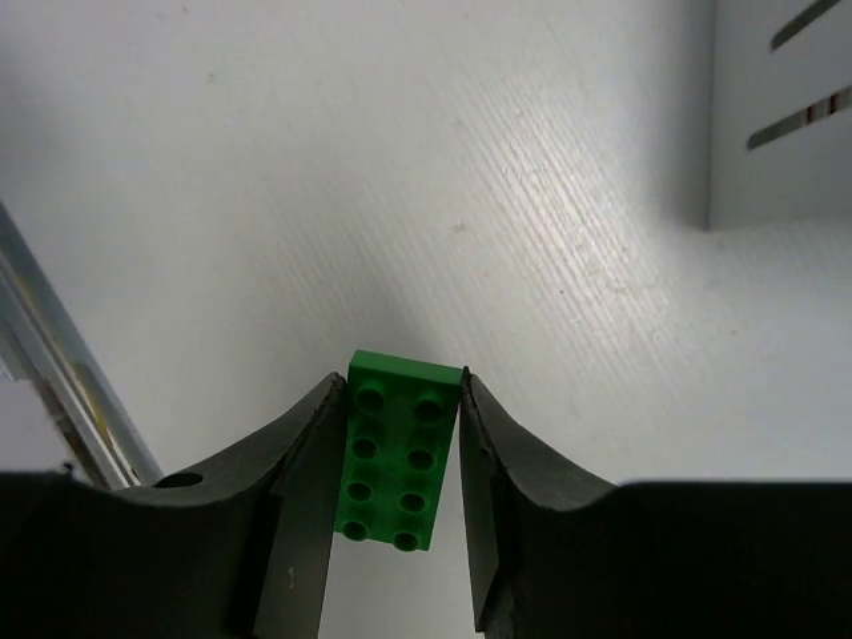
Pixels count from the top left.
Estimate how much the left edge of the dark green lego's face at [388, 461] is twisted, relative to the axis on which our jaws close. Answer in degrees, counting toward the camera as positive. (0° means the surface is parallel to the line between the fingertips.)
-3
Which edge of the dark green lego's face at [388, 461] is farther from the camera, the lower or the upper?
lower
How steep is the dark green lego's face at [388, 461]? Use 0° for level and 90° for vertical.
17 deg
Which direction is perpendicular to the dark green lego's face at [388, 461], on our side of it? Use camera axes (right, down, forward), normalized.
[-0.05, 0.38, -0.92]
